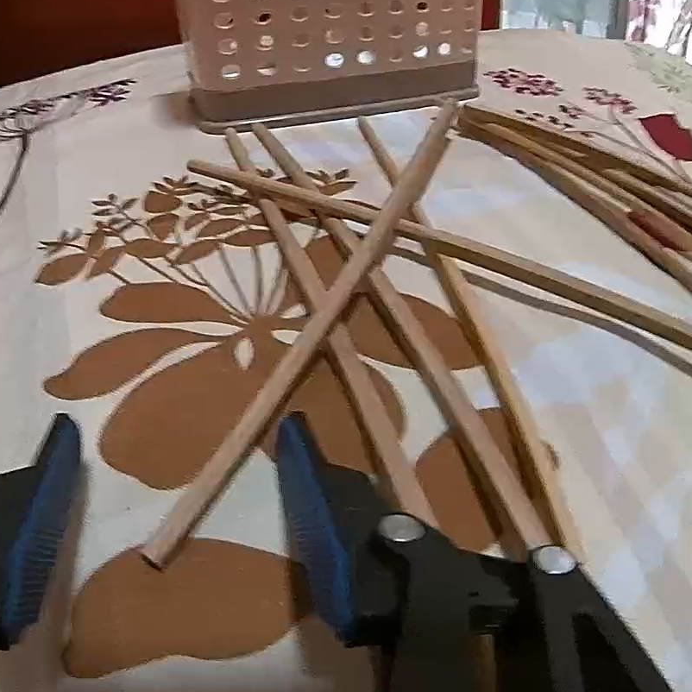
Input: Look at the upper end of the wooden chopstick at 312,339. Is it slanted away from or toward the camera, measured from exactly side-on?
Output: Away.
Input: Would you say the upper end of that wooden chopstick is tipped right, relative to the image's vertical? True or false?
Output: True.
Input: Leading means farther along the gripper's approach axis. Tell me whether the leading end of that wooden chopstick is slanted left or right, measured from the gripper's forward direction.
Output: Right.
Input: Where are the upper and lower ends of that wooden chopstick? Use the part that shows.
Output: 456,105 and 146,559
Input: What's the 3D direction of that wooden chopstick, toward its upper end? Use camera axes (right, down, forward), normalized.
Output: x=0.41, y=-0.67, z=0.62
